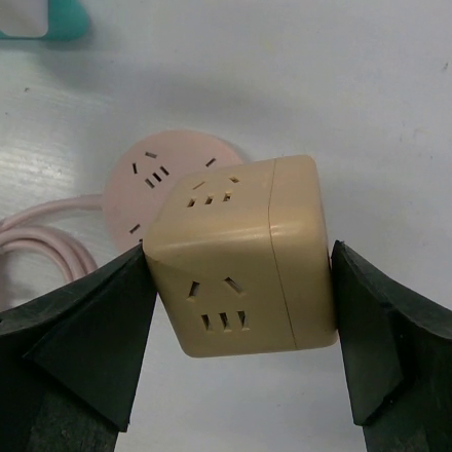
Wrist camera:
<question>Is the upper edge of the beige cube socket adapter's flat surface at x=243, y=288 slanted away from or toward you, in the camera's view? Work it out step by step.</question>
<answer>Normal (right, down, forward): x=-0.14, y=0.49, z=-0.86
Result: toward me</answer>
